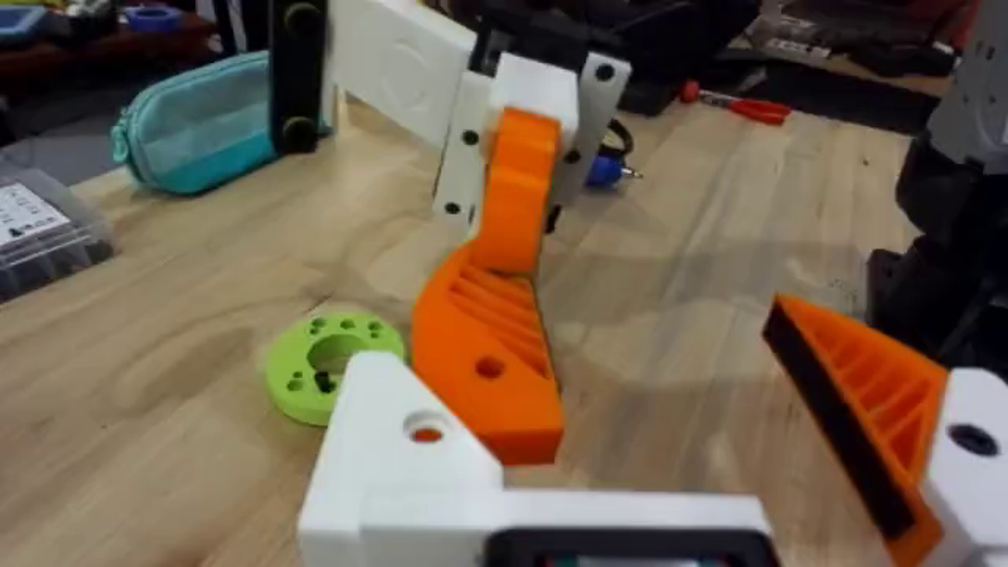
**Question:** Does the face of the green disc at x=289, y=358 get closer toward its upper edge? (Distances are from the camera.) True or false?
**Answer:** False

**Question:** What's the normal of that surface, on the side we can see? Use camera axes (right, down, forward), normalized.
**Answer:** (0.07, -0.80, -0.60)

